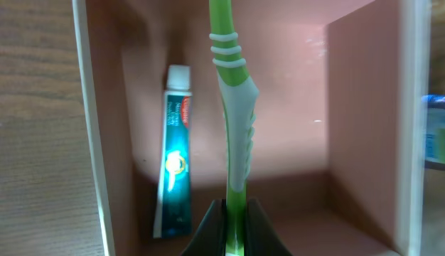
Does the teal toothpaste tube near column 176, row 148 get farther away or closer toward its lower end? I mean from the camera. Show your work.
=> Ends: lower column 172, row 237; upper column 180, row 65
Axis, upper to lower (right, down, forward): x=-0.08, y=0.98, z=0.20
Result: farther away
